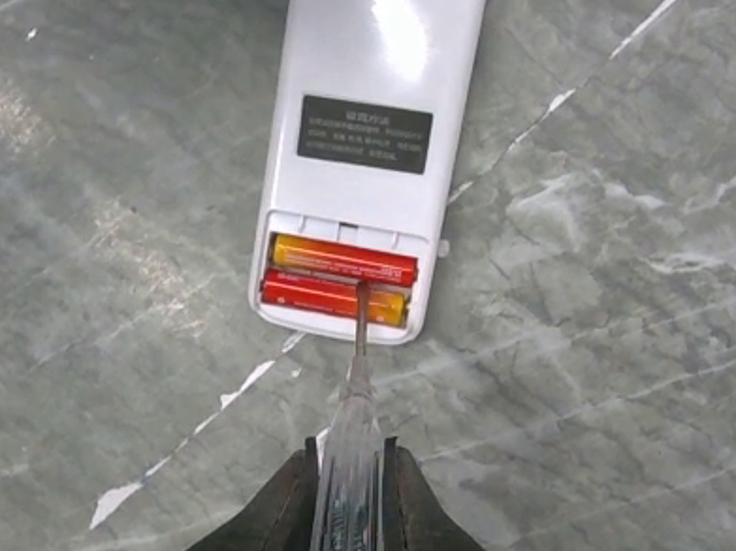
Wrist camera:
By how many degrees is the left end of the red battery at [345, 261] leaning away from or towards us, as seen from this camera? 3° away from us
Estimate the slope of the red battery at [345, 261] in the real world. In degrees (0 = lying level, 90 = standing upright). 1°
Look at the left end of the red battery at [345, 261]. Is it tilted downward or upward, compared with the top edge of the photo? upward
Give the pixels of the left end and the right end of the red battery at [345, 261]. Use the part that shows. [273, 248] and [417, 273]
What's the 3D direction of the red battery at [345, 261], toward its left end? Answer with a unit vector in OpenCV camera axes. x=-0.98, y=-0.17, z=0.03
